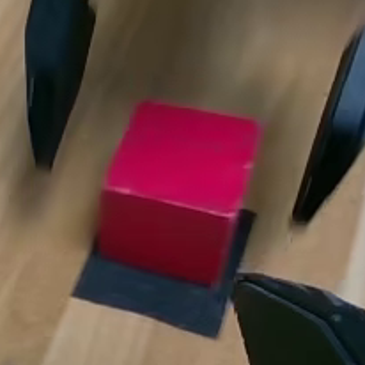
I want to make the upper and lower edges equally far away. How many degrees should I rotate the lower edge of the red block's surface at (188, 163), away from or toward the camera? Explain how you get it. Normal (right, down, forward): [0.07, -0.63, -0.77]
Result: Turn it away from the camera by 41°.
